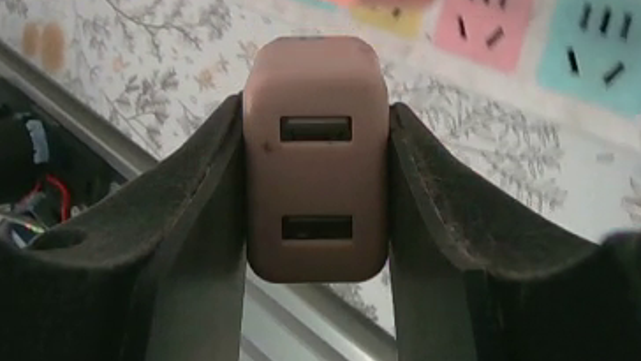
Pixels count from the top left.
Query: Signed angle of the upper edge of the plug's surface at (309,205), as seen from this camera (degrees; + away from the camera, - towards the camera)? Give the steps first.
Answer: Normal (right, down, forward): (0.05, 0.36, -0.93)
Result: -23
